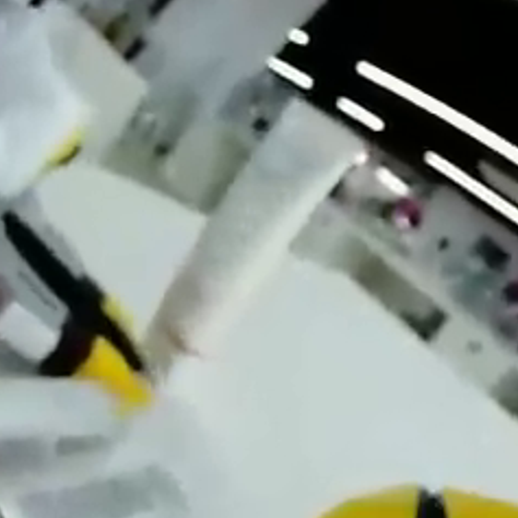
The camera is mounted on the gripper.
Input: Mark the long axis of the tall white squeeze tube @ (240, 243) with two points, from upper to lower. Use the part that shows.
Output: (333, 118) and (160, 375)
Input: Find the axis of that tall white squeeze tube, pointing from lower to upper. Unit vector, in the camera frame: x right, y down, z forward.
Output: x=0.56, y=-0.80, z=-0.21
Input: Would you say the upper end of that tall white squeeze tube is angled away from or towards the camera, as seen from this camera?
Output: Towards the camera.
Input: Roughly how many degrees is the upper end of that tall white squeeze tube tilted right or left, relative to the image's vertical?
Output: 34 degrees right.
